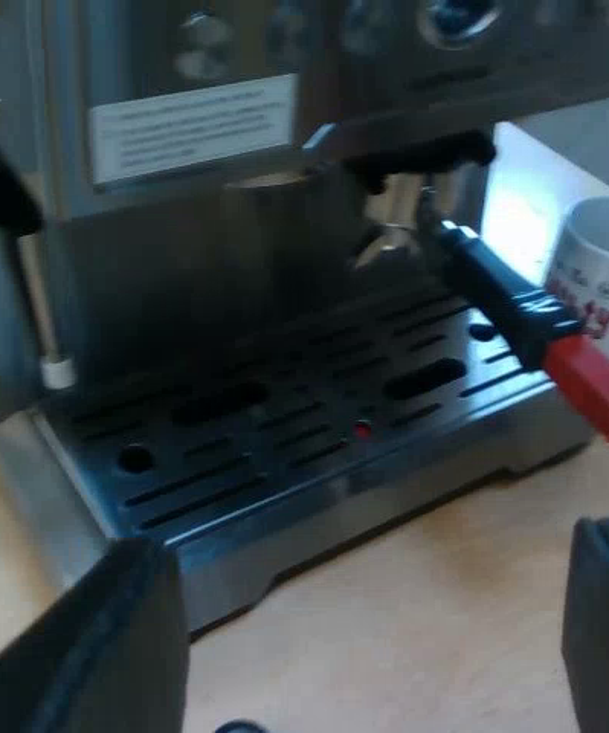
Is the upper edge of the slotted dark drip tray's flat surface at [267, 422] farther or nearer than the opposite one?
farther
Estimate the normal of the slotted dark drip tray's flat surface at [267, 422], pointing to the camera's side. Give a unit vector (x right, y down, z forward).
(0.08, -0.76, -0.64)
